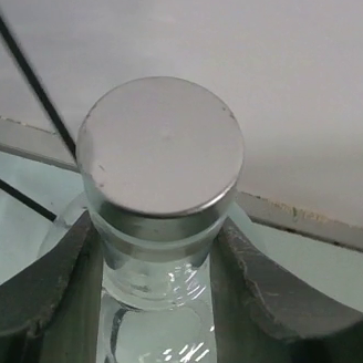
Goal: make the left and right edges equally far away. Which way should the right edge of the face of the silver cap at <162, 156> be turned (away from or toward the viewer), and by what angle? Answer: Turn it toward the viewer by 2 degrees
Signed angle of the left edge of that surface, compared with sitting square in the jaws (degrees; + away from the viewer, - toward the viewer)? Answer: -3
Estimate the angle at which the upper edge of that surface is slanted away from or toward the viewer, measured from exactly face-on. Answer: Away by 28 degrees
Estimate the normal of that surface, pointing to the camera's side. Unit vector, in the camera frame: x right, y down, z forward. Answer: x=0.07, y=-0.43, z=-0.90
